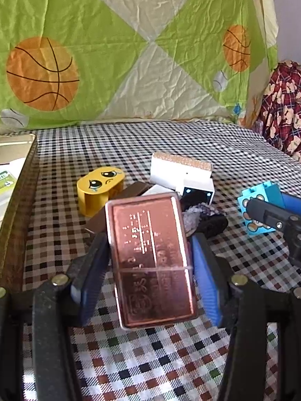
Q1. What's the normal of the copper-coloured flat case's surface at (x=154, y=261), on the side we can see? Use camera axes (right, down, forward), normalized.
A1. (0.01, -0.31, -0.95)

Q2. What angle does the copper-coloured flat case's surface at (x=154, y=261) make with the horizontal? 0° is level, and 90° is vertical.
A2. 37 degrees.

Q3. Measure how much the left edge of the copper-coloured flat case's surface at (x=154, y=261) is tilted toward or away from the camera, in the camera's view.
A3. 2 degrees toward the camera.

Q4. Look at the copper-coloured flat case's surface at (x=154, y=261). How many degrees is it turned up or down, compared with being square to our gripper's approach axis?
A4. 38 degrees up.

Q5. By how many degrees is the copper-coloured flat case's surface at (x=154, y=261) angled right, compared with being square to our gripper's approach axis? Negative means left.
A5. 0

